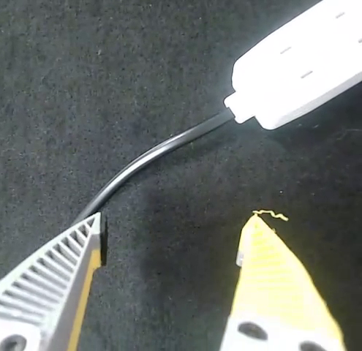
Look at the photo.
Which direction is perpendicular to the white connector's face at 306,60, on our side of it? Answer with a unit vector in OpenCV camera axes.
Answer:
(-0.21, -0.10, -0.97)
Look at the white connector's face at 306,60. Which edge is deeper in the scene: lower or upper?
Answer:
upper
